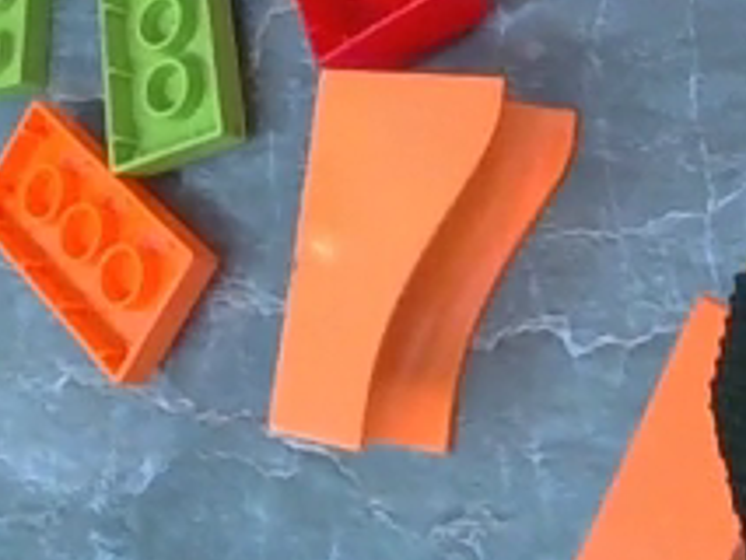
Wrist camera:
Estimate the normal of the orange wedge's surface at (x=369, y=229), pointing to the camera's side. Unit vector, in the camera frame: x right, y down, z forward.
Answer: [-0.53, -0.09, -0.85]
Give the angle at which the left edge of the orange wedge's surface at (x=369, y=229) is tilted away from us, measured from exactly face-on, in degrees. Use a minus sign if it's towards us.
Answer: 32
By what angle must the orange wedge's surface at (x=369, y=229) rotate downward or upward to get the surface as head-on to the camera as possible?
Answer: Turn it 8 degrees down.
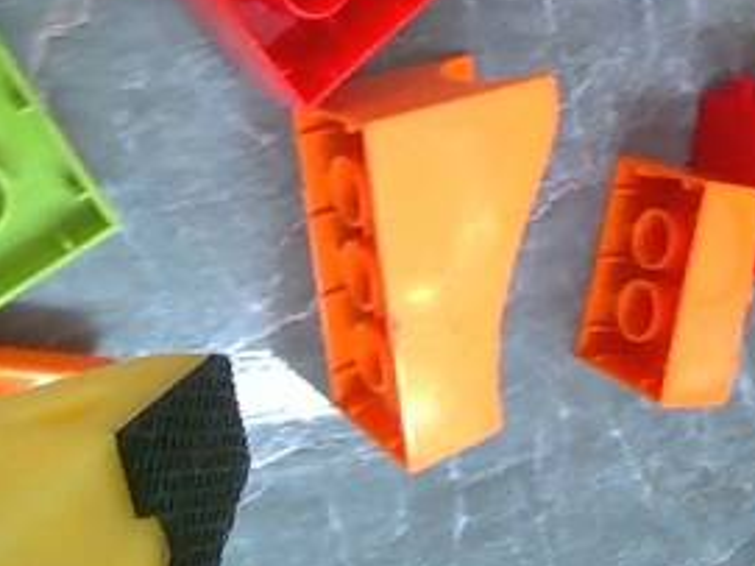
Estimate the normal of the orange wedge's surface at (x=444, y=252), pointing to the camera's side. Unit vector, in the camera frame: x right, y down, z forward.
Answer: [0.44, 0.29, -0.85]
